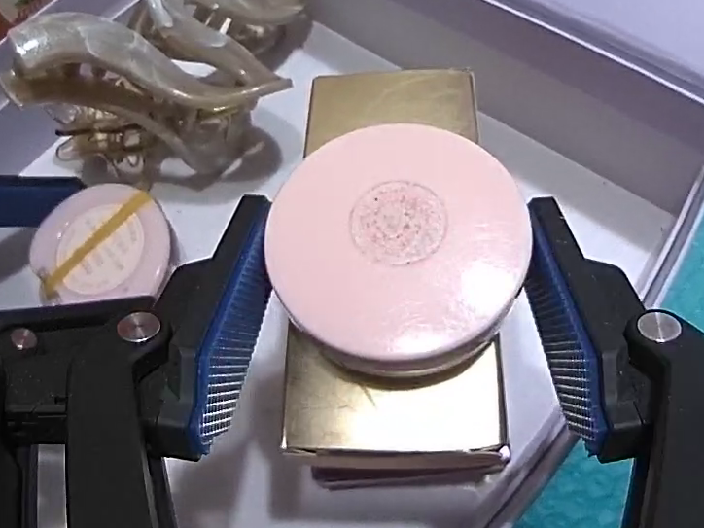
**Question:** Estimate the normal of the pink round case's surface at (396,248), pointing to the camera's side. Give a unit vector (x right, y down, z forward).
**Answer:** x=-0.12, y=-0.34, z=-0.93

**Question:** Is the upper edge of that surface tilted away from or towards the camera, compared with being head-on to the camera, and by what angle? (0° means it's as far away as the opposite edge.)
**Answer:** 21° away from the camera

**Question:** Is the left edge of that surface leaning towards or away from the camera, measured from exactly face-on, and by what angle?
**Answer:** 4° away from the camera

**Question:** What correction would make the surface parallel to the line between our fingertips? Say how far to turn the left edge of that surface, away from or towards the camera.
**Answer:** turn it 3° towards the camera

